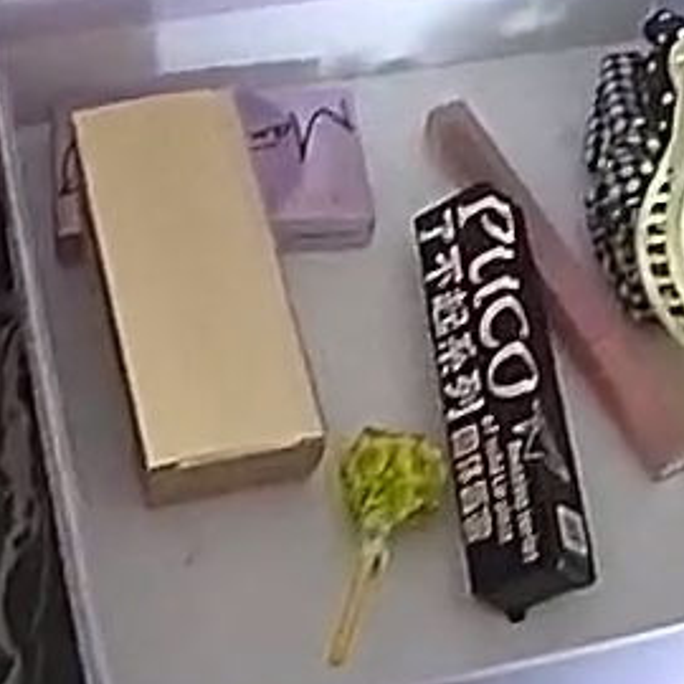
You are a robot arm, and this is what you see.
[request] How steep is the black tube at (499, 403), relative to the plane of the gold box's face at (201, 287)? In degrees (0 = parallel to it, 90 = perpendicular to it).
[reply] 12°
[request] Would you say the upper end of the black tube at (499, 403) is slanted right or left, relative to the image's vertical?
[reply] left
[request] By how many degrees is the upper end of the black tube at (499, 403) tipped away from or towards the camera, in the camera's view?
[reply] away by 30°
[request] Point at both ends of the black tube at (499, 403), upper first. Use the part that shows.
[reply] (460, 190) and (535, 617)
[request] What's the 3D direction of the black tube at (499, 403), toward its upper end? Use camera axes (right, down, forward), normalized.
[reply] (-0.10, -0.84, 0.54)
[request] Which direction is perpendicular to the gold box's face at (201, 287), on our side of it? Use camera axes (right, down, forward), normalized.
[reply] (0.15, -0.37, -0.92)
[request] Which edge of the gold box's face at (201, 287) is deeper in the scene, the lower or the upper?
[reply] upper
